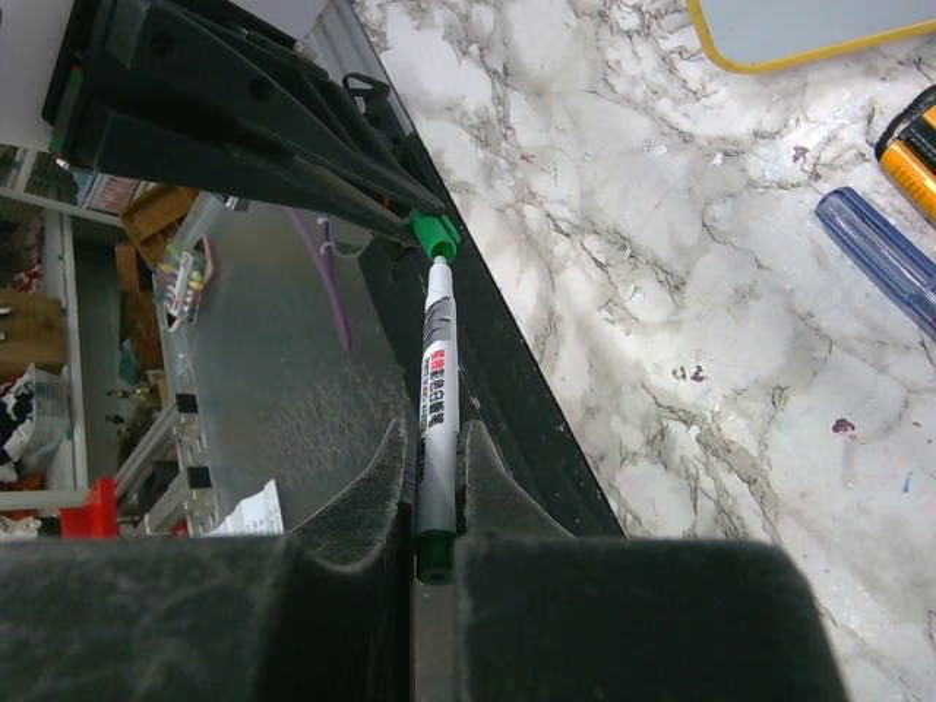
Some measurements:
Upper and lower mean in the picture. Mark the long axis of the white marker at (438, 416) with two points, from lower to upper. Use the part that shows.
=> (436, 584) and (440, 256)
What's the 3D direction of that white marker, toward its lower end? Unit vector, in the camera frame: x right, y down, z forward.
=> [0.03, 0.56, -0.83]
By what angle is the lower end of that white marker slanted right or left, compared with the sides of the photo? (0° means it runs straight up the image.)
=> Left by 1 deg.
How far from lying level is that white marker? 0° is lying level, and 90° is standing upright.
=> 31 deg.
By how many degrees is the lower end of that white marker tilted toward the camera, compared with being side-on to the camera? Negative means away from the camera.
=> 55
